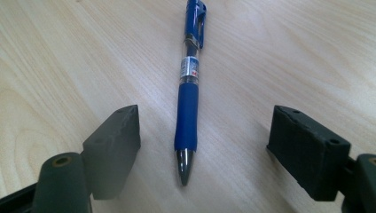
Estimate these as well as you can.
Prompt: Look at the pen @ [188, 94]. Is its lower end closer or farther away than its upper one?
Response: closer

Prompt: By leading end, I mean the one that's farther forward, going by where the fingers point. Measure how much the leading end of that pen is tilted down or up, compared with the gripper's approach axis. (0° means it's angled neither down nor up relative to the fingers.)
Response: 43° up

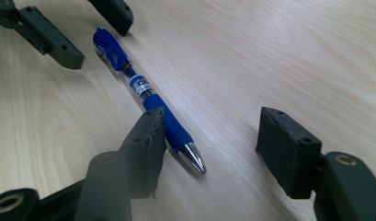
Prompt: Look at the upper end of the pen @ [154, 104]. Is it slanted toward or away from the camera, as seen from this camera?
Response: away from the camera

